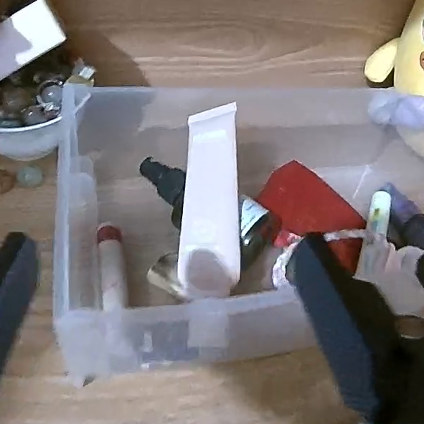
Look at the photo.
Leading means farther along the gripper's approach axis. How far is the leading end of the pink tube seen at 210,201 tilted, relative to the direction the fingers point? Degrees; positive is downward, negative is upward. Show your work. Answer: Ends: upper 215,102; lower 204,300
Axis, lower to upper (right, down, forward): [0.05, -0.91, 0.42]
Fingers: [-0.11, -0.45, 0.89]
Result: -39
